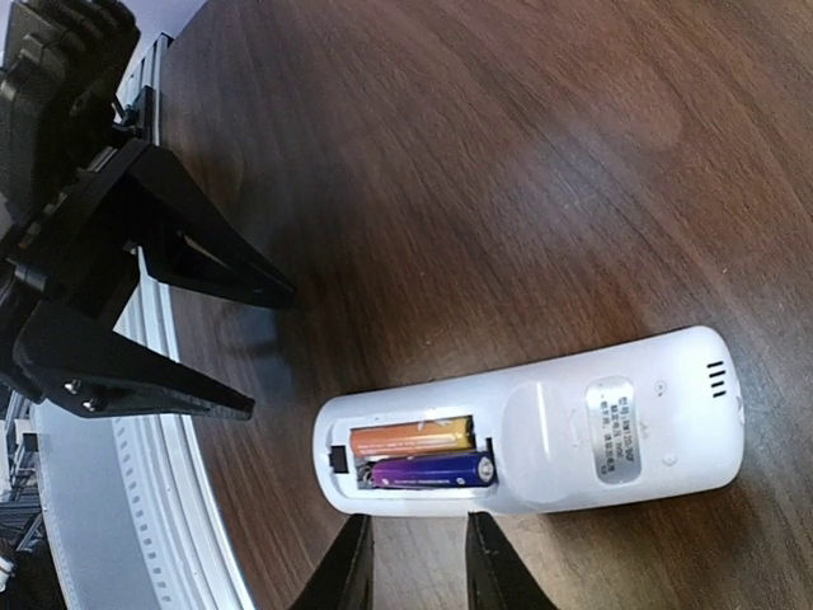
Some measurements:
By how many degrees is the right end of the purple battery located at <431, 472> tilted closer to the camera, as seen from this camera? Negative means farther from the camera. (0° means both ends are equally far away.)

32

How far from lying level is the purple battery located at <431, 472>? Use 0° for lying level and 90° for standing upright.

3 deg.

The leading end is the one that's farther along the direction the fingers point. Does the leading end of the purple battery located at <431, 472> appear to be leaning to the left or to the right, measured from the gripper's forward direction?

Left.

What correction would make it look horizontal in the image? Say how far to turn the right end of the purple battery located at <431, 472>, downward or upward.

Turn it 2 deg down.

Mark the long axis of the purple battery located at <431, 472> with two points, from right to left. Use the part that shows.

<494, 469> and <368, 473>

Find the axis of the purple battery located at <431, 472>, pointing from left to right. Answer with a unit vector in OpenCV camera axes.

x=0.82, y=-0.23, z=-0.52

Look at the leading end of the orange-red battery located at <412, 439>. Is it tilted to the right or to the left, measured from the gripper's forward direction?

Left.

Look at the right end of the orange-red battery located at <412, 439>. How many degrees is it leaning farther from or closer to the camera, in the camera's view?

32 deg closer.

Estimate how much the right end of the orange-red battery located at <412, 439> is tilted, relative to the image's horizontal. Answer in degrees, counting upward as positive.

5

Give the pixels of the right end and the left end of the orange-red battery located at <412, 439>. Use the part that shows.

<473, 432> and <351, 443>

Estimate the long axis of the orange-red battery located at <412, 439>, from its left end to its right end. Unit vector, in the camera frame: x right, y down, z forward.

x=0.85, y=-0.23, z=-0.48

